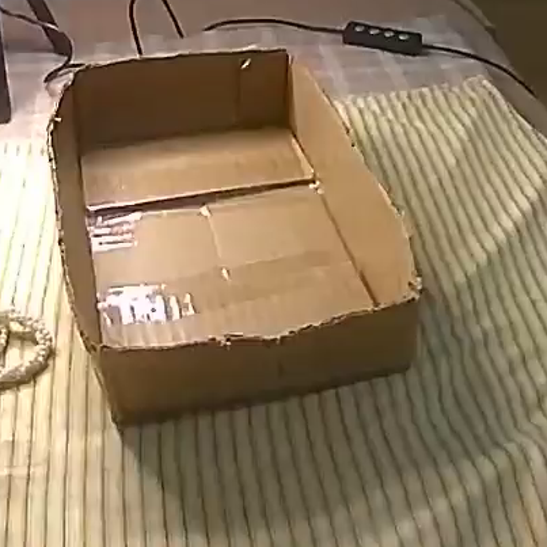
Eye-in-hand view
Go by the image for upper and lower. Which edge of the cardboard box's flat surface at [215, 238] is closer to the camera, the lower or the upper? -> the lower edge
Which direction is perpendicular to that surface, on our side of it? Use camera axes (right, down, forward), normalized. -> x=0.01, y=-0.71, z=-0.70
